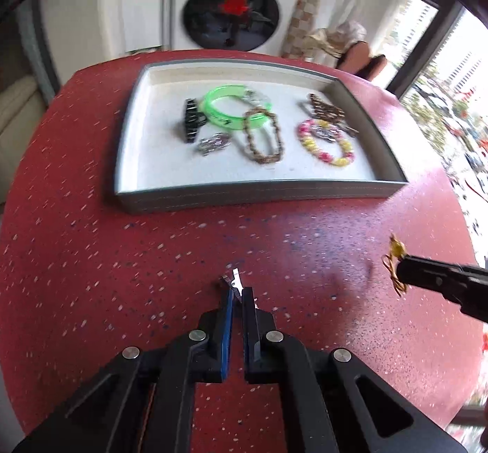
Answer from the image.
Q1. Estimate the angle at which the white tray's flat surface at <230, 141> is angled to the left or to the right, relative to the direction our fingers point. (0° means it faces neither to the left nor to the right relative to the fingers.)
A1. 9° to the right

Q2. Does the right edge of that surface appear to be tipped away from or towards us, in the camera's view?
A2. away from us

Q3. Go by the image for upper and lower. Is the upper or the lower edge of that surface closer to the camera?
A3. the lower edge

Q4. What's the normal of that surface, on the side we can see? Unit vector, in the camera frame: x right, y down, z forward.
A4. [0.16, -0.38, -0.91]

